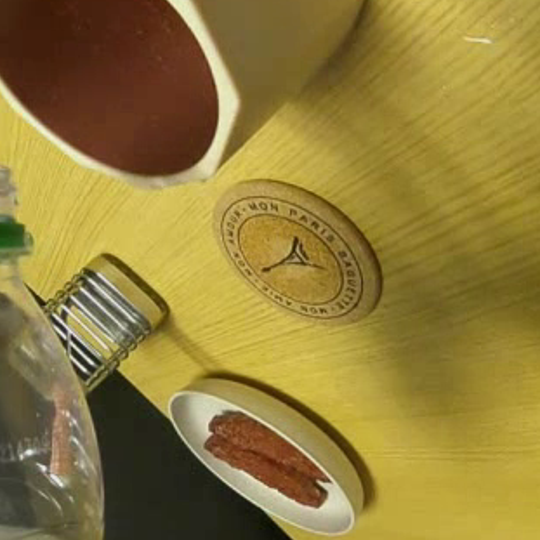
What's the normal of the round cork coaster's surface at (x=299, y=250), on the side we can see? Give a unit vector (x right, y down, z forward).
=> [-0.49, 0.66, -0.57]
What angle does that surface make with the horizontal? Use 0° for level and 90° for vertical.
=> 2 deg.
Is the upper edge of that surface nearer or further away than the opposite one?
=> Nearer.
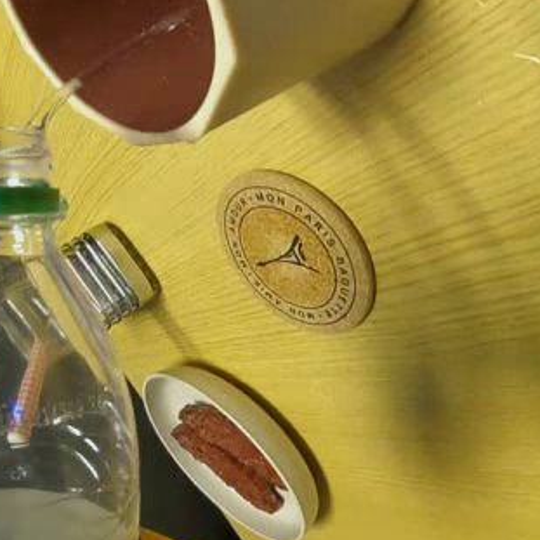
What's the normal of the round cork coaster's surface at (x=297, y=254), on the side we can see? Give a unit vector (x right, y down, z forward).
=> [-0.63, 0.53, -0.57]
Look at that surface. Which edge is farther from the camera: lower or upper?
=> Lower.
